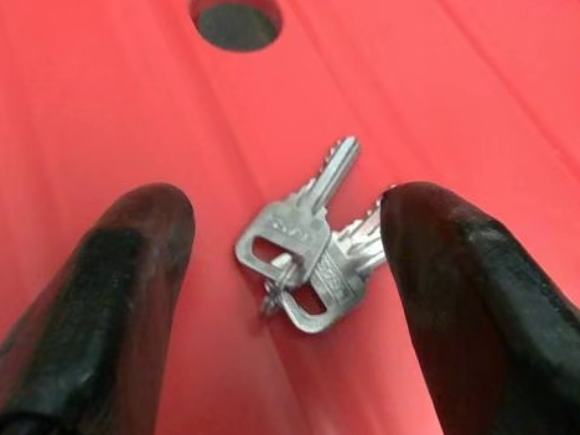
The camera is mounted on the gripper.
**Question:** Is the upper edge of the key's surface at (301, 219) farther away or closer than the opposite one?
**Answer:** farther away

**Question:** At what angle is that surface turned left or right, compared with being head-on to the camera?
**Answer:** right by 4 degrees

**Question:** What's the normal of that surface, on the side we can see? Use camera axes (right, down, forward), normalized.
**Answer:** x=0.04, y=-0.50, z=-0.86

